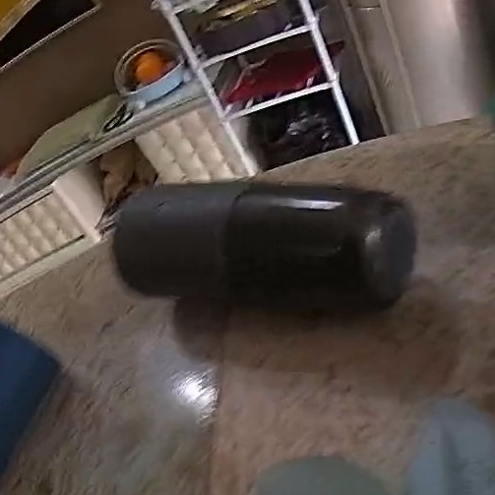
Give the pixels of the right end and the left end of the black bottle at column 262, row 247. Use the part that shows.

column 414, row 265 and column 110, row 240

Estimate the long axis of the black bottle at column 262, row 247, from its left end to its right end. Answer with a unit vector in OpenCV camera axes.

x=0.84, y=0.09, z=-0.53

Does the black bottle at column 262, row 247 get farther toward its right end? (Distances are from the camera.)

No.

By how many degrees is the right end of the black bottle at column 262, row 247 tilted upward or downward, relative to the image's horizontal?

Down by 5 degrees.

